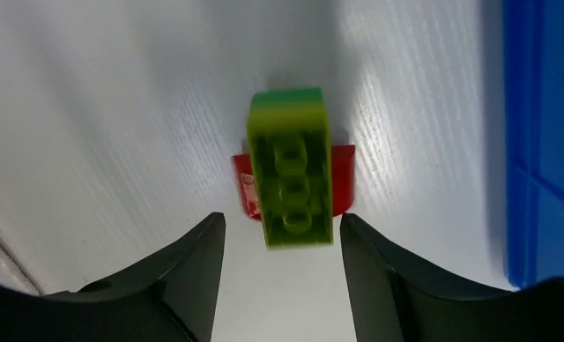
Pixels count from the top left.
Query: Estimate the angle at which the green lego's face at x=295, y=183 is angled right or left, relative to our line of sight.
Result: Left by 1°
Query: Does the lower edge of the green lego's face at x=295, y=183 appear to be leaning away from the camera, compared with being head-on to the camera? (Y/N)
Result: Y
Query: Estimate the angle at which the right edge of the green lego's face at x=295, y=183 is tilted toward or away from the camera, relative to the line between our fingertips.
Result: Toward by 3°
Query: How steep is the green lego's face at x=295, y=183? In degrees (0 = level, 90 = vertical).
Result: 0°
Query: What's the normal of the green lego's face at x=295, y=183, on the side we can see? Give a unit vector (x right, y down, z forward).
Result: (-0.06, 0.41, -0.91)
